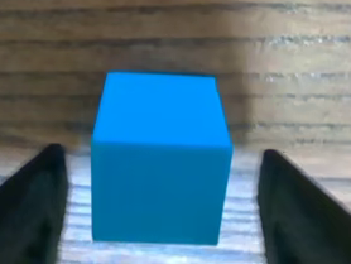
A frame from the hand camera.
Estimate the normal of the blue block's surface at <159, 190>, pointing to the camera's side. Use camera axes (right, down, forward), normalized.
x=0.07, y=0.53, z=-0.85
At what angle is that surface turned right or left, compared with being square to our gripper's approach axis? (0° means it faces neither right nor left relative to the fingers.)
right by 3 degrees
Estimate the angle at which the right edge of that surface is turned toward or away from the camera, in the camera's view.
away from the camera by 3 degrees
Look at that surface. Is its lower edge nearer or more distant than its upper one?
more distant
